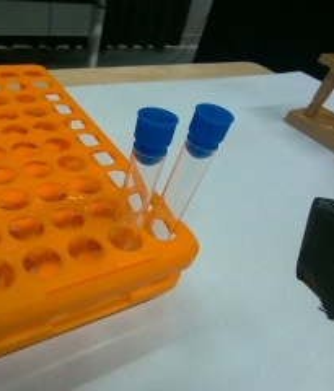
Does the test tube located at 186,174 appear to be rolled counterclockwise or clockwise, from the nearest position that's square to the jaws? Clockwise
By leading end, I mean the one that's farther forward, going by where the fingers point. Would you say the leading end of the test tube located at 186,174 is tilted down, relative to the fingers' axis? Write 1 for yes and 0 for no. 1
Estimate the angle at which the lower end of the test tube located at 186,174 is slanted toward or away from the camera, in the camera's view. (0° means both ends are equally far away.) Away by 37 degrees
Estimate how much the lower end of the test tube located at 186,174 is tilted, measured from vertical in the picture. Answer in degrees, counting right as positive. -25
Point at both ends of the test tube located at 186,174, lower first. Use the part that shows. 156,238 and 218,106
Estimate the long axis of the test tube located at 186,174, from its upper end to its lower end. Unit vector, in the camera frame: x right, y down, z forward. x=-0.30, y=0.70, z=0.64
